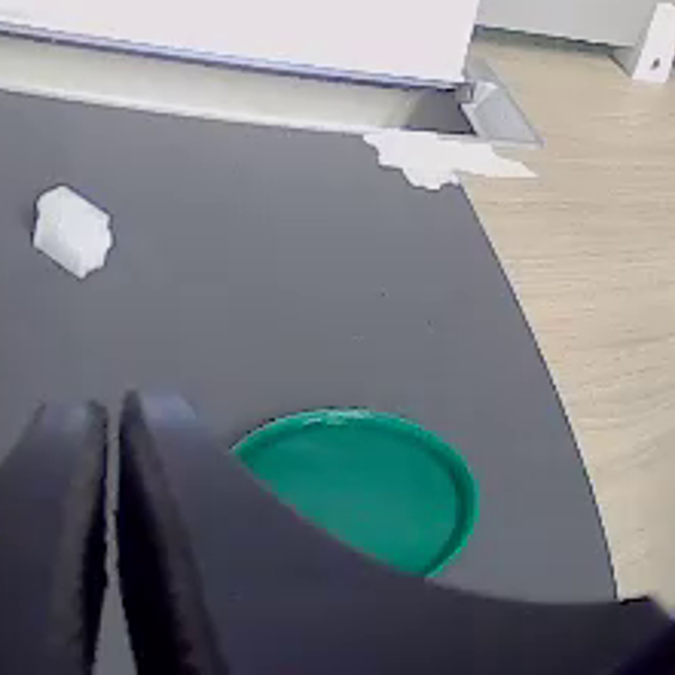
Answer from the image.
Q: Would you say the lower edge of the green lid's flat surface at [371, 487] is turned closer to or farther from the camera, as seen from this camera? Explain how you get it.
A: Normal (right, down, forward): [0.28, -0.66, -0.69]
Result: Closer
